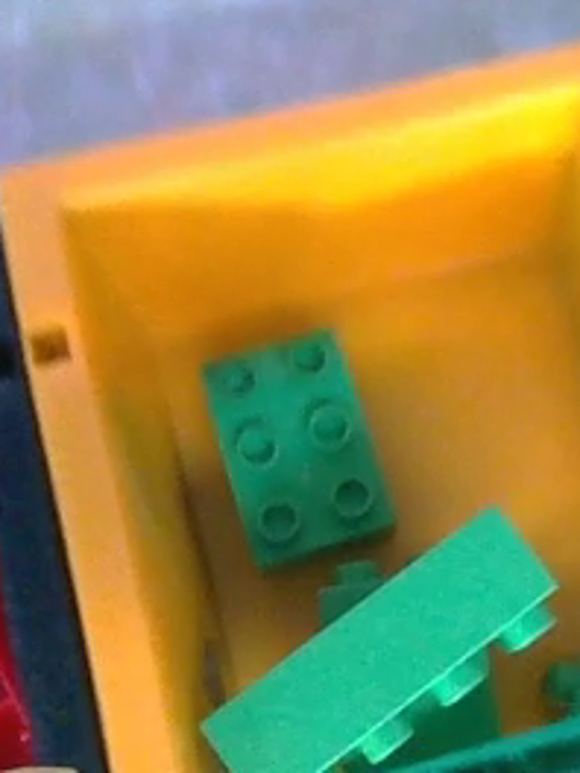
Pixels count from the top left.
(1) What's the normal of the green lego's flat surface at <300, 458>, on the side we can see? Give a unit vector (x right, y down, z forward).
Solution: x=-0.08, y=-0.28, z=-0.96
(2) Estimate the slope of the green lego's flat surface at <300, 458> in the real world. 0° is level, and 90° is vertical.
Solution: 1°
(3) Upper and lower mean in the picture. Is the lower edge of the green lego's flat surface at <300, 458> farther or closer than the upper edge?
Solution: closer
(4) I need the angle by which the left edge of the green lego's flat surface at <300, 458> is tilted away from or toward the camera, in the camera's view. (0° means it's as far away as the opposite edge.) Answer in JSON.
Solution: {"direction": "away", "degrees": 4}
